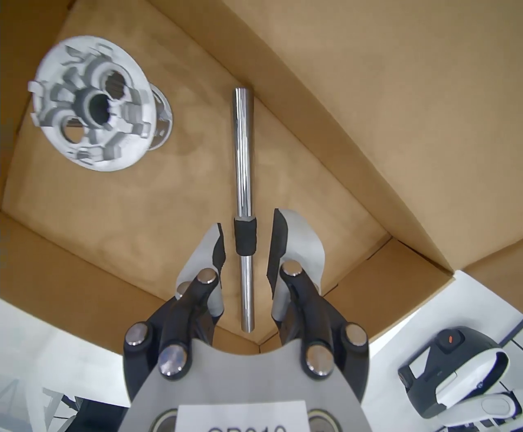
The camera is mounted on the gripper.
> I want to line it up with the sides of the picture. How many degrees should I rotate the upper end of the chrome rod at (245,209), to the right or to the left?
Turn it 2 deg right
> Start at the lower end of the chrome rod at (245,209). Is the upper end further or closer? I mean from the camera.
Closer
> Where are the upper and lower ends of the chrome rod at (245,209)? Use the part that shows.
(241,87) and (248,332)
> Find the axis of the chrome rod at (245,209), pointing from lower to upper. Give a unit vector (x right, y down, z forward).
(0.01, -0.91, -0.41)
